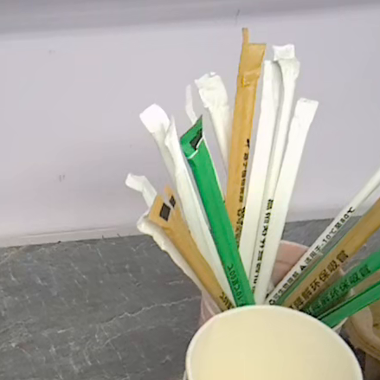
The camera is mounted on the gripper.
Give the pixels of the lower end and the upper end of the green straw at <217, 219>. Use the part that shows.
<246, 306> and <187, 125>
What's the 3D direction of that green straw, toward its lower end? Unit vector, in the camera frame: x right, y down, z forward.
x=0.34, y=0.79, z=0.51
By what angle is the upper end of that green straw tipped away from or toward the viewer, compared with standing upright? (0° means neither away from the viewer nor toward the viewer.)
3 deg toward
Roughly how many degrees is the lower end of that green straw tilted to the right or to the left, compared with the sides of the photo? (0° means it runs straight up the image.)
18 deg right
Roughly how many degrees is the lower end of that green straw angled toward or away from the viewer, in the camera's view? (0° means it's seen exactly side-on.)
35 deg away
